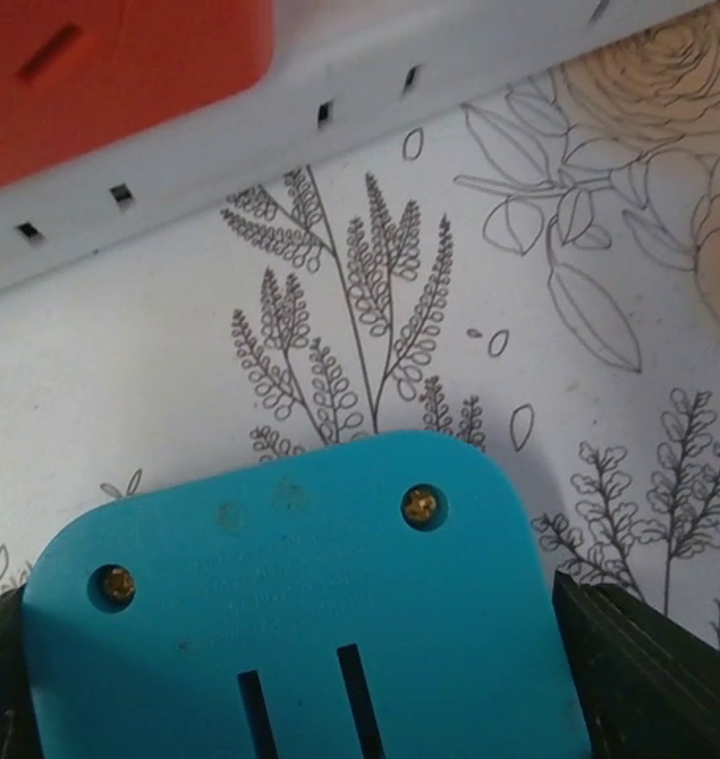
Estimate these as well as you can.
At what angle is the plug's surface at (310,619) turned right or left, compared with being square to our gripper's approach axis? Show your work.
Normal (right, down, forward): [0.08, -0.17, -0.98]
Fingers: [-0.05, -0.42, 0.91]
Result: Right by 3 degrees.
